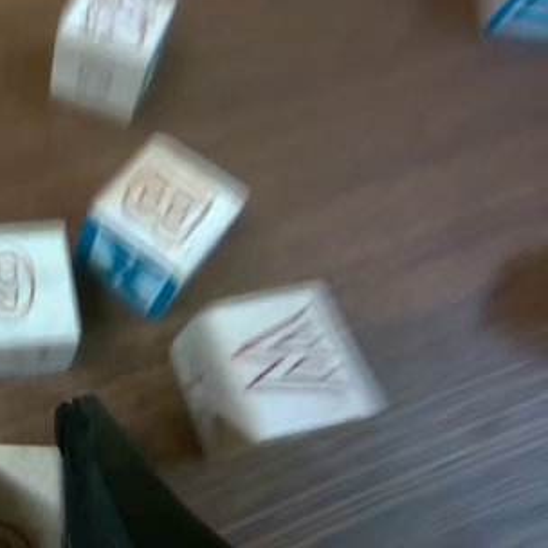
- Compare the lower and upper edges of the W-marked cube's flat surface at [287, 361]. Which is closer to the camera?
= lower
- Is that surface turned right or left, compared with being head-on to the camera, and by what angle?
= 22° right
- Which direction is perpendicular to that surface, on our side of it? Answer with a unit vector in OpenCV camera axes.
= x=0.34, y=-0.39, z=-0.85
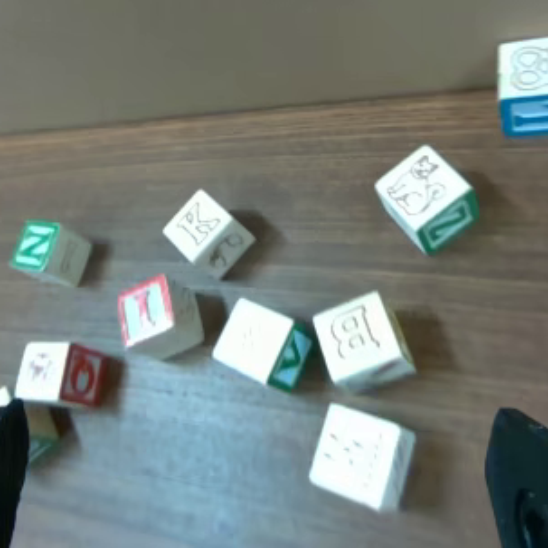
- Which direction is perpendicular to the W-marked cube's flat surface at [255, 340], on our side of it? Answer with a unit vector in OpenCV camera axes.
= x=-0.42, y=-0.30, z=-0.86
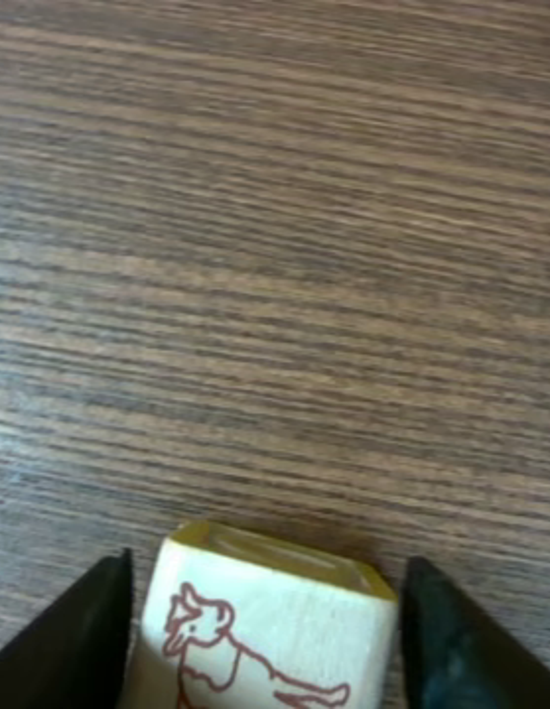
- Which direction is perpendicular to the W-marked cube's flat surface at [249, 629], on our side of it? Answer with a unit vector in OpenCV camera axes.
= x=-0.03, y=-0.21, z=-0.98
